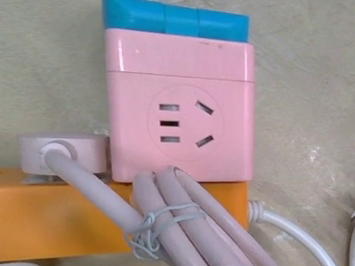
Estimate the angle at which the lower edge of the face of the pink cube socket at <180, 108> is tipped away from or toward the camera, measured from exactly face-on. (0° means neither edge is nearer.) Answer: 6 deg toward.
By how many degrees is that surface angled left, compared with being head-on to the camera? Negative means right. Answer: -3
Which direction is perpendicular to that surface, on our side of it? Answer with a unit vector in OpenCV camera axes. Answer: x=0.04, y=-0.04, z=-1.00
